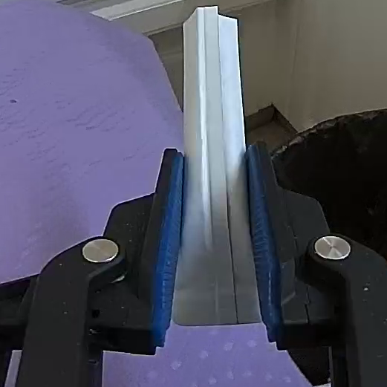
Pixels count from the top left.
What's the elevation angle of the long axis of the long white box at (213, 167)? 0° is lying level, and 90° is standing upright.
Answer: 14 deg.
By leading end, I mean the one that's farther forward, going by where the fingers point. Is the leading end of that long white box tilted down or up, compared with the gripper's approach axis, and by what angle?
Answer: Up by 33 deg.
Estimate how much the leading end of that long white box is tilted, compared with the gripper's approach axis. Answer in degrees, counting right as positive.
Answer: -1
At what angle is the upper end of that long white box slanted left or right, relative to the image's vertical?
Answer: Left by 1 deg.
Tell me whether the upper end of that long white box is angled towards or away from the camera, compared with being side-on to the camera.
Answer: Away from the camera.
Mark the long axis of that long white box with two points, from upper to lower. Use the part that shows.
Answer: (210, 7) and (217, 326)
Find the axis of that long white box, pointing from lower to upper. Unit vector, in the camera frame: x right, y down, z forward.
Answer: (0.00, -0.92, 0.39)
